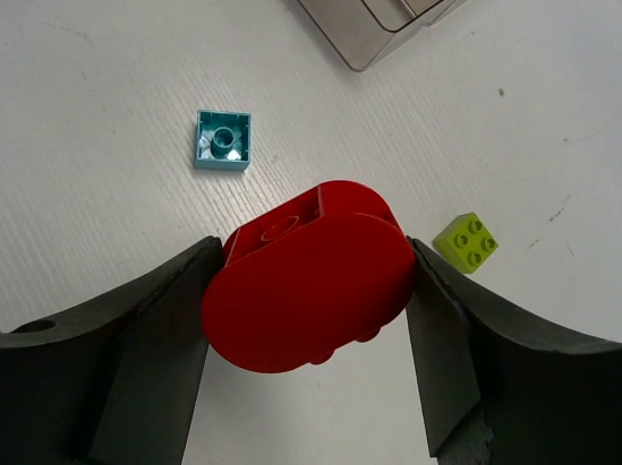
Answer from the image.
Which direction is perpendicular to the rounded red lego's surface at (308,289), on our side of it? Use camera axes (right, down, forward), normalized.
x=0.03, y=0.41, z=-0.91

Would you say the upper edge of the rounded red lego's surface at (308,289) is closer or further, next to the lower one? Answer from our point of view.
Closer.

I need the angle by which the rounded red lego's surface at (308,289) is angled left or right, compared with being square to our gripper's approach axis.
5 deg right.

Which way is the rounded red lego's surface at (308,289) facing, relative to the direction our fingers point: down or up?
Up.

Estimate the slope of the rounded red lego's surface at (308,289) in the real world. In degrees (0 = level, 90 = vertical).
33 deg.

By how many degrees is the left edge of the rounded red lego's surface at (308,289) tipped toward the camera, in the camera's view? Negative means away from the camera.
2

